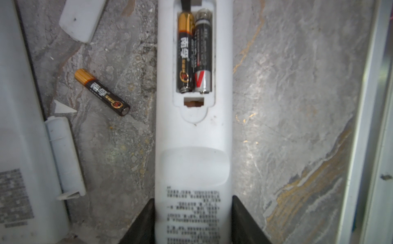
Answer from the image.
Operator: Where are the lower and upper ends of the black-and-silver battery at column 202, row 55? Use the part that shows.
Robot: column 203, row 93 and column 202, row 8
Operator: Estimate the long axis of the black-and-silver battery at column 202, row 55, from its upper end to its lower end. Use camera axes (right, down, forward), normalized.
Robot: x=0.01, y=0.99, z=-0.11
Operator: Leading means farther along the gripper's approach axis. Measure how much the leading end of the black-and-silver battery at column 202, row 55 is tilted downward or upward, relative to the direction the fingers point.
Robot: upward by 59°
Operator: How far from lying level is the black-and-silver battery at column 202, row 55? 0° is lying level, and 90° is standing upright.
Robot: 8°
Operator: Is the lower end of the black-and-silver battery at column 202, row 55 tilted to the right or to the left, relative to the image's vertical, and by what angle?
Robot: to the right by 1°
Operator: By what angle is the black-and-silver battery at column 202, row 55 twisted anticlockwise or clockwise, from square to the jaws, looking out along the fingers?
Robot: 0°
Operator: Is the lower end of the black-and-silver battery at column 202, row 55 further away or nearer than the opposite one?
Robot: nearer
